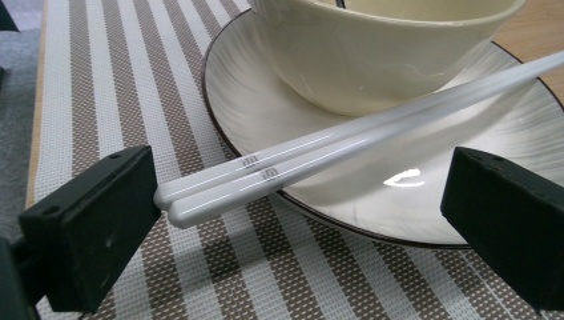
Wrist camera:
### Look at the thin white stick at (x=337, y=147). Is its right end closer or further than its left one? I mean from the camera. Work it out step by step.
Ends: right (x=563, y=52); left (x=164, y=219)
Axis, left to right (right, down, forward): (0.86, -0.35, 0.37)
Result: further

